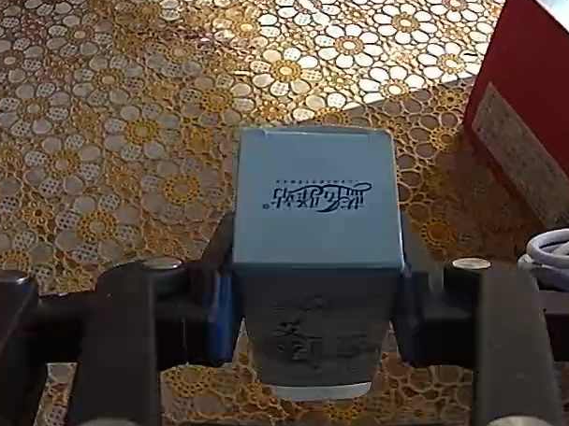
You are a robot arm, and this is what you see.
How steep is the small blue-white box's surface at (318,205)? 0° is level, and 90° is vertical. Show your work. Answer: Normal (right, down, forward): x=0.00, y=-0.51, z=-0.86
Up: x=0.09, y=-0.56, z=-0.82
Result: 6 degrees.
